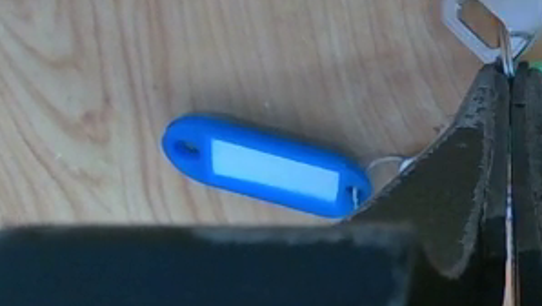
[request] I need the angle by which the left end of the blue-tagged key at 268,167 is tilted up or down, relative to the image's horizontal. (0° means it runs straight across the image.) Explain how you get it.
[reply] Ends: left 164,133; right 368,200
Result: 18° up.
